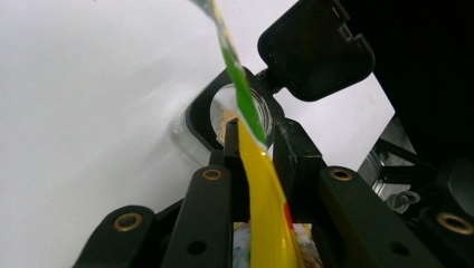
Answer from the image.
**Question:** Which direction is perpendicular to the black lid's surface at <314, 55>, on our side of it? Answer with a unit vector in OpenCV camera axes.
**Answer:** x=-0.51, y=0.65, z=-0.56

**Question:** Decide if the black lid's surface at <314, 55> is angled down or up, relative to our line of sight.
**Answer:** down

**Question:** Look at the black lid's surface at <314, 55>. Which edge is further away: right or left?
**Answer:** left

